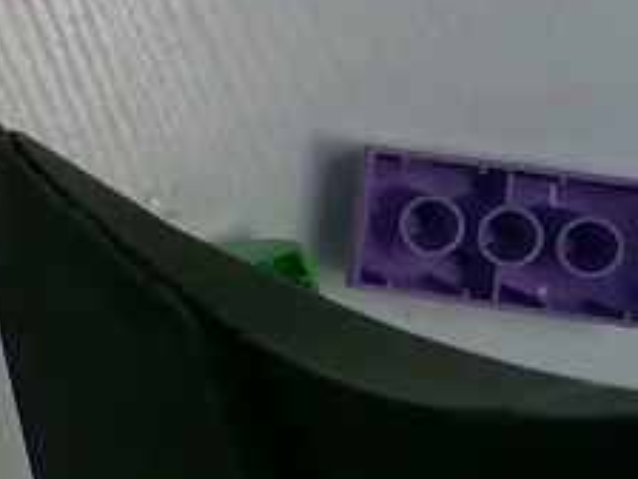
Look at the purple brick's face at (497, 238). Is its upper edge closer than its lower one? yes
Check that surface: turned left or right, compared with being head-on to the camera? right
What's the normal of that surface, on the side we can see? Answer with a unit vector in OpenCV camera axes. x=0.33, y=0.18, z=-0.93
